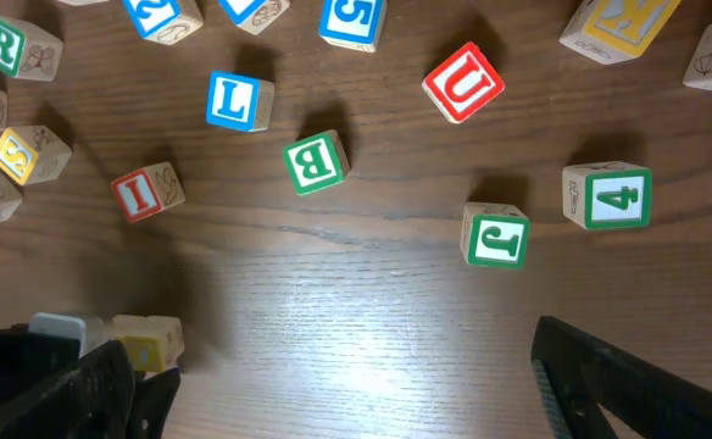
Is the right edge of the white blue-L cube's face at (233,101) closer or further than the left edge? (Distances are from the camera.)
closer
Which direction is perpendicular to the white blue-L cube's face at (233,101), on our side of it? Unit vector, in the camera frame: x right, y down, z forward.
x=-0.11, y=0.27, z=-0.96
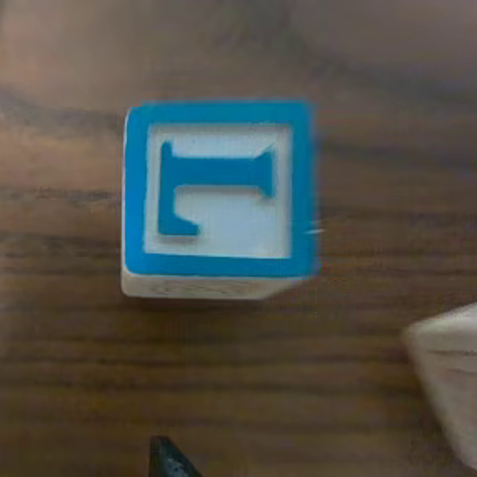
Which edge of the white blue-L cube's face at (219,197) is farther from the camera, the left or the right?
right
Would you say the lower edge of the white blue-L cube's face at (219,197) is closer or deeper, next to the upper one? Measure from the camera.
closer
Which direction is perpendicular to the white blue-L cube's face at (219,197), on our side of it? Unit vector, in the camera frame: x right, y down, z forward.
x=0.18, y=-0.23, z=-0.96
